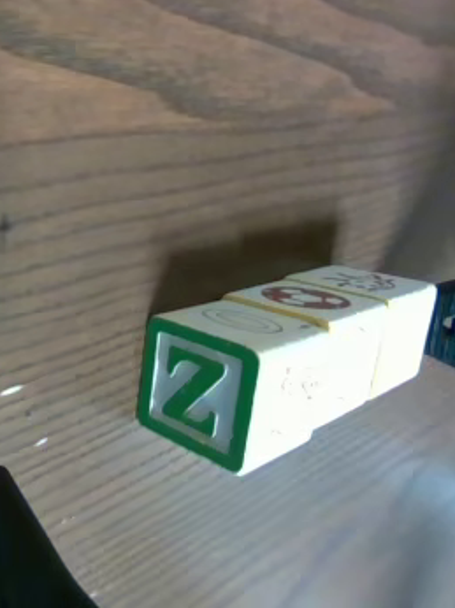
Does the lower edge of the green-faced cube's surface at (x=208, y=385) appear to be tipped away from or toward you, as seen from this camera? Away
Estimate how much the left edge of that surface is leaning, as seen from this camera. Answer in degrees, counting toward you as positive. -39
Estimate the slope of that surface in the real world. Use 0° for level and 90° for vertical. 87 deg
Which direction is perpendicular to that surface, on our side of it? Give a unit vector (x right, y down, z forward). [-0.59, 0.10, -0.80]
